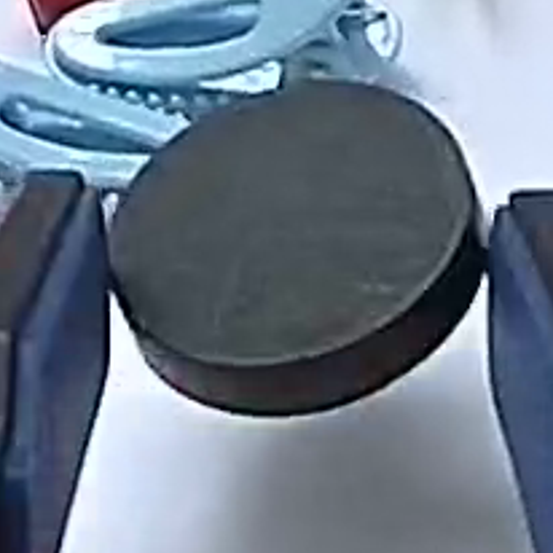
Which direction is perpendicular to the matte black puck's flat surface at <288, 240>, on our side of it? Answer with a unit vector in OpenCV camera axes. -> (-0.17, -0.62, -0.77)
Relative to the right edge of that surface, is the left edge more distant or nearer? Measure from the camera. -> more distant
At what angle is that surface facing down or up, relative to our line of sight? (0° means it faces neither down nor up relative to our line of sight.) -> up by 40°
